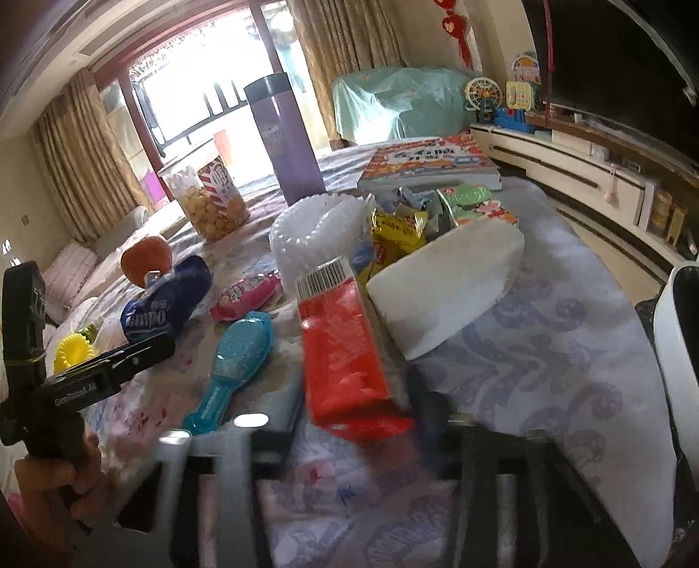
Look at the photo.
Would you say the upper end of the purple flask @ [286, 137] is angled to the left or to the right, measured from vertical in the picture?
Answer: left
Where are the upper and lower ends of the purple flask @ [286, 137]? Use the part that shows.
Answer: [265, 76] and [307, 199]
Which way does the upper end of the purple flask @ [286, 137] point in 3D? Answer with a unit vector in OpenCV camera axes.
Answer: x=-0.24, y=-0.74, z=-0.63
